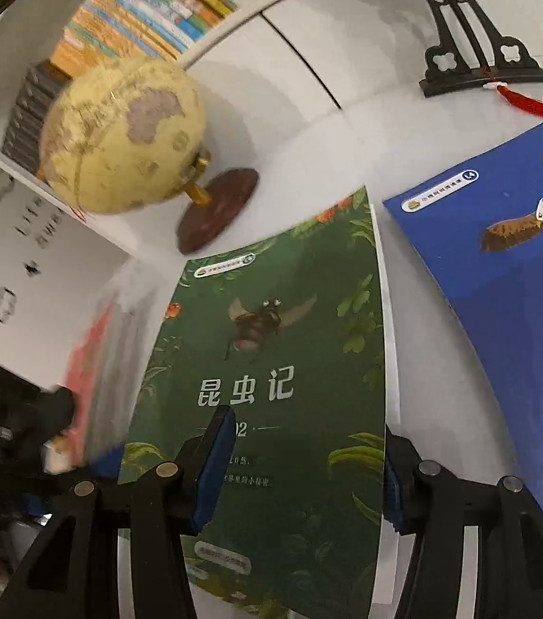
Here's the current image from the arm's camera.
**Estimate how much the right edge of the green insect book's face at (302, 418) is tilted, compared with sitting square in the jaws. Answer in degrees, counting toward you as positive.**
30

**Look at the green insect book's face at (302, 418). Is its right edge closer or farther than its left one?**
closer

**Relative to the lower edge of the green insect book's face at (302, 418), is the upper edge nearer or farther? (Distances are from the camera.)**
farther

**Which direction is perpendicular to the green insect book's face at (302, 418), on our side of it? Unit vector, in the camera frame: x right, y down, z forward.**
(-0.55, -0.50, -0.67)

